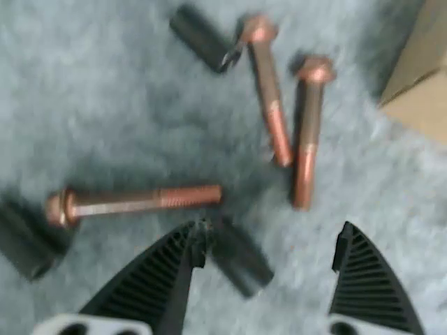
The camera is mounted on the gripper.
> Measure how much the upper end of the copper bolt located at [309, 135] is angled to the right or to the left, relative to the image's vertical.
Right by 7 degrees
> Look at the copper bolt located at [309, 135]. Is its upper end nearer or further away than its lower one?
Further away
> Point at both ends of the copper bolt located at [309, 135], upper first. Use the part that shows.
[319, 55] and [300, 209]
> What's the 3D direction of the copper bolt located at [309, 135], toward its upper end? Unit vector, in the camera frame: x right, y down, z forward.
x=0.14, y=-0.98, z=0.10
